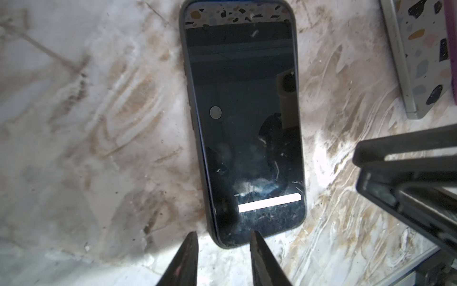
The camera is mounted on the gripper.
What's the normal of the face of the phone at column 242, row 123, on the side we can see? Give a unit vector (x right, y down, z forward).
(0.29, 0.08, -0.95)
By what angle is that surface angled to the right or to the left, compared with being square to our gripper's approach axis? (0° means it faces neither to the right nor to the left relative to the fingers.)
16° right
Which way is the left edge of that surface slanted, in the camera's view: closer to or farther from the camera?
closer
